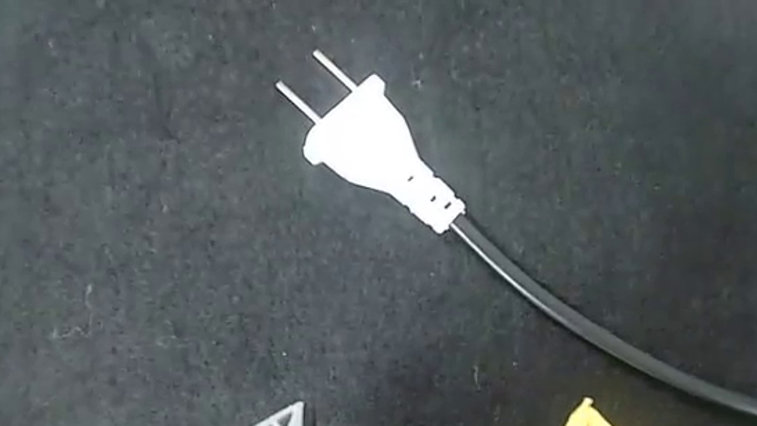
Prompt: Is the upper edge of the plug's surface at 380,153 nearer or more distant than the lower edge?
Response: More distant.

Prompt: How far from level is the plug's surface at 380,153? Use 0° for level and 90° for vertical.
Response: 1°.

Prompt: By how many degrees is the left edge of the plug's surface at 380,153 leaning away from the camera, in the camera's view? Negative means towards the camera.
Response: 5

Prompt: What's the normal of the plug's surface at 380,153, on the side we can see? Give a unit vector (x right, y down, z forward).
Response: x=-0.08, y=-0.28, z=-0.96

